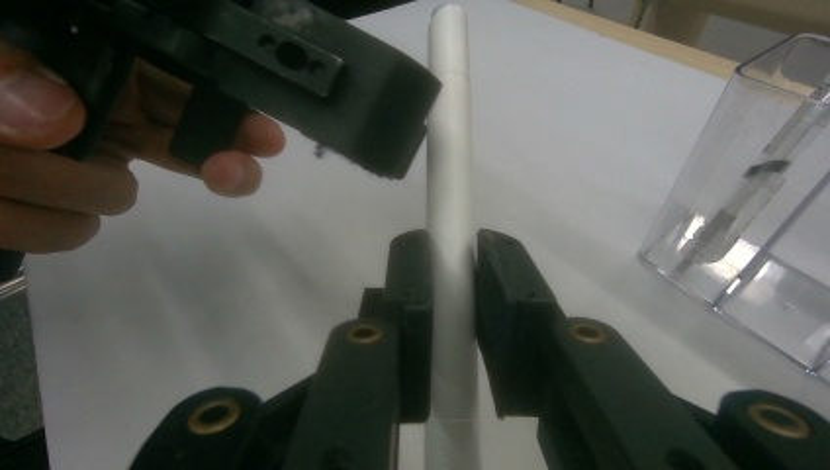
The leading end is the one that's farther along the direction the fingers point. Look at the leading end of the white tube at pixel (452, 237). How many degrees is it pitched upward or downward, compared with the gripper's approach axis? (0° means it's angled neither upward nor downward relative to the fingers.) 56 degrees up
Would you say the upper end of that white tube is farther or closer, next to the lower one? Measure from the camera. farther
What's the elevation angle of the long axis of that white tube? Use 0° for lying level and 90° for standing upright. 27 degrees
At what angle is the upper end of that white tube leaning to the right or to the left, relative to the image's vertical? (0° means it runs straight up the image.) 1 degree left
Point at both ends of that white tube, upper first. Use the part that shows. (448, 6) and (455, 469)
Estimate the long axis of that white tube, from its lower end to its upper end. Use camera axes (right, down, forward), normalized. x=0.01, y=-0.96, z=0.28
